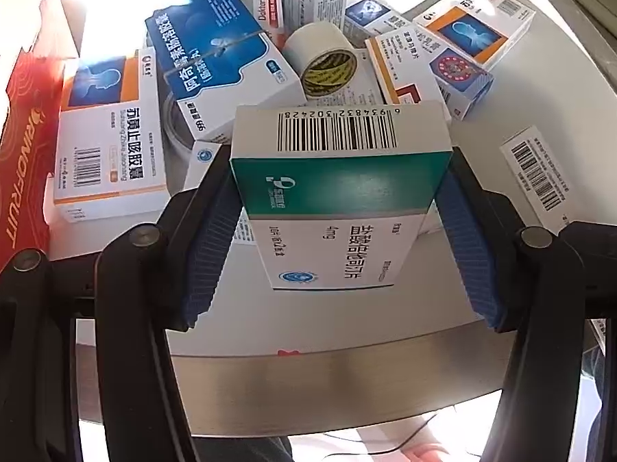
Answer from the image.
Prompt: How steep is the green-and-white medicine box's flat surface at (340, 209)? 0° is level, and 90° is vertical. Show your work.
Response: Normal (right, down, forward): [0.01, 0.90, -0.43]
Up: [0.06, -0.39, -0.92]
Result: 88°

